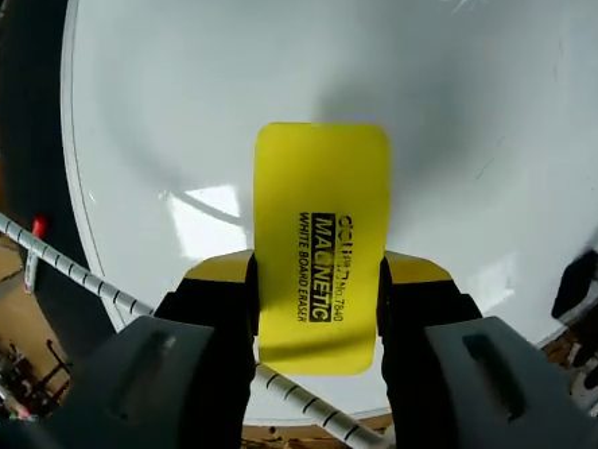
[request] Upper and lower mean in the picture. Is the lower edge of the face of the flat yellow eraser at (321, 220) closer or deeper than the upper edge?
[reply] Deeper.
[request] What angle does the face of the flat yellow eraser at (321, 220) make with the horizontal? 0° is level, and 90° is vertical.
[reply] 8 deg.
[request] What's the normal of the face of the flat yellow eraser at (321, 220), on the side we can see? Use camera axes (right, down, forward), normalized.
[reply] x=-0.02, y=0.18, z=-0.98
